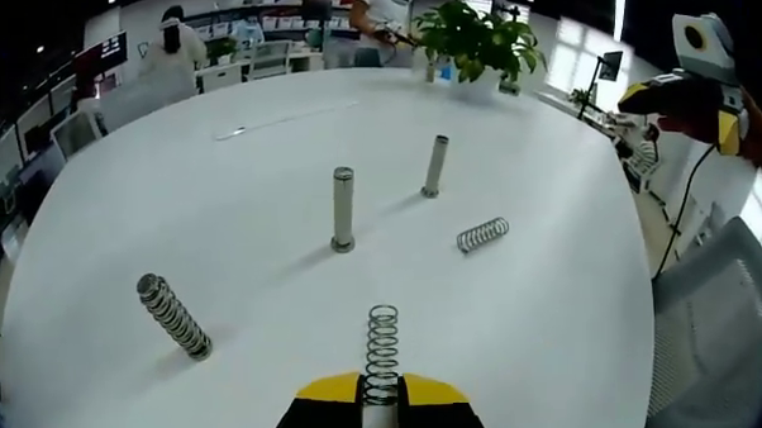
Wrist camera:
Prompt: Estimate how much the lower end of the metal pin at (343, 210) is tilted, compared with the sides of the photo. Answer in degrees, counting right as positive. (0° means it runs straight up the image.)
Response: -1

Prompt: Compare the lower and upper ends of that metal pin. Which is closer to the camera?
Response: upper

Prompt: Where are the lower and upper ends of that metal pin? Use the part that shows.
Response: (343, 252) and (344, 167)

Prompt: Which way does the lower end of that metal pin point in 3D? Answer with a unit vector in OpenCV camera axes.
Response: [-0.10, 0.80, 0.60]

